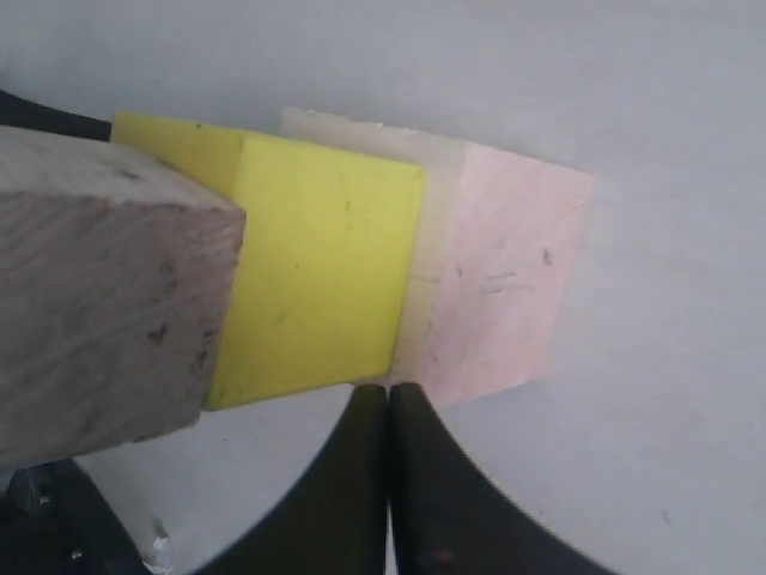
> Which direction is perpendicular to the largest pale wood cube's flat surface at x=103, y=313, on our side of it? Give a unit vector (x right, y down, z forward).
(0.67, 0.23, -0.70)
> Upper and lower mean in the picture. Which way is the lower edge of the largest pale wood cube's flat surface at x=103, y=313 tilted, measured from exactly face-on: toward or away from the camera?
Away.
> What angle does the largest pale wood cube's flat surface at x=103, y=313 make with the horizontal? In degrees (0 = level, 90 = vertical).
86 degrees.
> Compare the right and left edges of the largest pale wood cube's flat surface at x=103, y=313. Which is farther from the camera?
Right.
